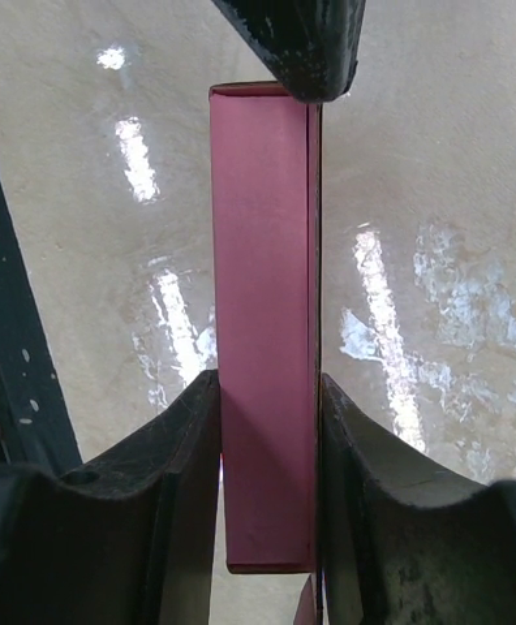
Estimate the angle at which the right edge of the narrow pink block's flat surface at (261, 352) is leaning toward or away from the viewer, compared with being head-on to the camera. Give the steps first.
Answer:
Normal (right, down, forward): [-0.10, 0.17, -0.98]
Result: Toward by 6°.
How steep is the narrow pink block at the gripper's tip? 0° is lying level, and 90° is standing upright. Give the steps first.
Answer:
Ends: lower (270, 571); upper (263, 84)
Axis, upper to lower (right, down, forward): [0.02, 0.99, 0.17]
Up: [-0.06, 0.09, -0.99]
Result: 4°.
